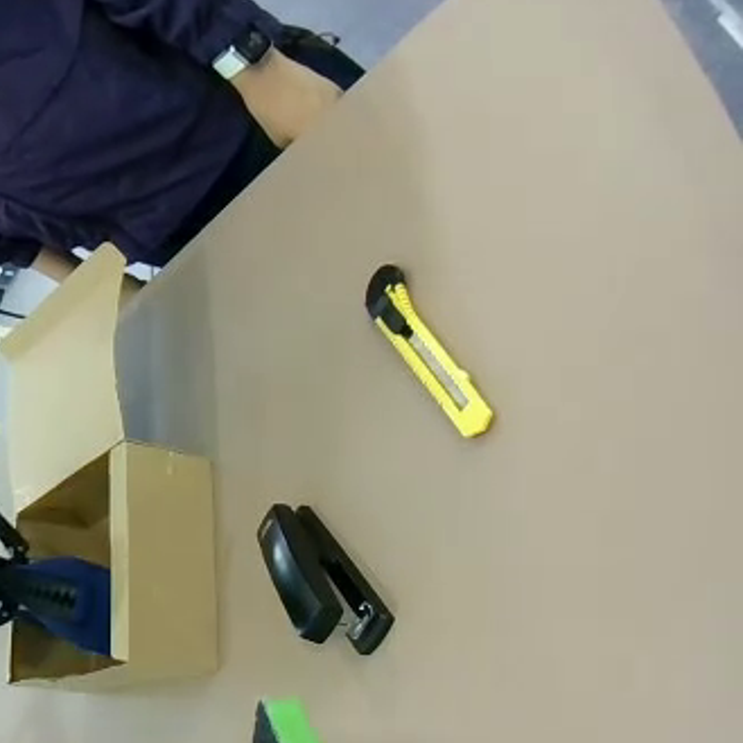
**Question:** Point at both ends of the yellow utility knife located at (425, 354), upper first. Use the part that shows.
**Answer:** (366, 278) and (481, 433)

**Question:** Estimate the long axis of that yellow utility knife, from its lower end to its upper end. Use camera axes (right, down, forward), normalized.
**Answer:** (-0.44, -0.64, 0.62)

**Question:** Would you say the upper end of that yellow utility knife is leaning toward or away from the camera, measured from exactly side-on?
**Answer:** Away from the camera

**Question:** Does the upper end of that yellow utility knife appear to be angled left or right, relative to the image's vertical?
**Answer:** Left

